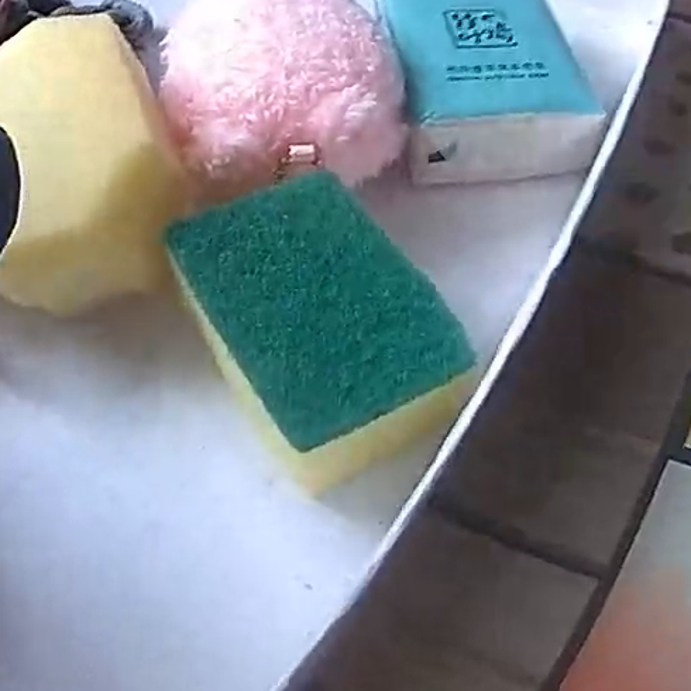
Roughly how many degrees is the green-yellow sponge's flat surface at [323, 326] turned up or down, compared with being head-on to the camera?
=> 29° up
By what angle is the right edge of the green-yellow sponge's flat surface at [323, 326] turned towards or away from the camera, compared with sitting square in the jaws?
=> 4° away from the camera
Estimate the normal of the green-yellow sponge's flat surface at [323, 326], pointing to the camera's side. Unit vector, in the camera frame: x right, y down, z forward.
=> x=0.04, y=-0.47, z=-0.88
